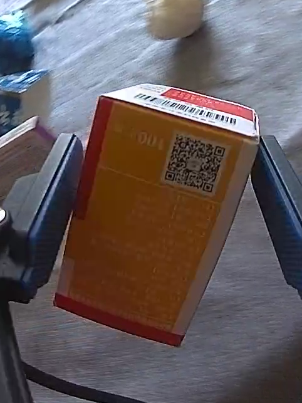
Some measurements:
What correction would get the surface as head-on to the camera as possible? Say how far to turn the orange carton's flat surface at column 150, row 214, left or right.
Turn it 12 degrees right.
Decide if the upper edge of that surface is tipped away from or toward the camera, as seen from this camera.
Toward the camera.
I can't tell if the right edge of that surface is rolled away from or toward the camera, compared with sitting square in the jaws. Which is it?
Toward the camera.
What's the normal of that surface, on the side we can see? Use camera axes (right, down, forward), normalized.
(-0.19, 0.35, -0.92)
